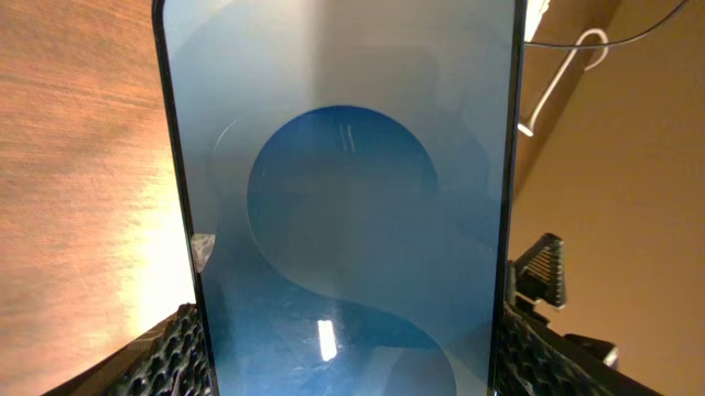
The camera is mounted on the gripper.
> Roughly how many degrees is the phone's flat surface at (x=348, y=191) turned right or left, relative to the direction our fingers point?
1° left.
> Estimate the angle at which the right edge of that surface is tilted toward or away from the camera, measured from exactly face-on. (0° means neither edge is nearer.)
2° toward.
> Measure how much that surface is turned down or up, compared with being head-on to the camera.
12° down.
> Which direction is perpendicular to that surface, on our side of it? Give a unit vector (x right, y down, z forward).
(-0.02, 0.22, -0.97)
